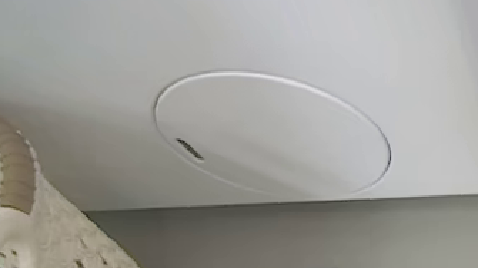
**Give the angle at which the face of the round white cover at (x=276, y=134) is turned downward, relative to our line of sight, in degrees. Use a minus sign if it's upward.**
59

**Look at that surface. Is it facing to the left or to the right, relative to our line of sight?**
To the left

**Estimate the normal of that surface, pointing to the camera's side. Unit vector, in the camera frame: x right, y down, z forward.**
(-0.24, 0.84, -0.49)

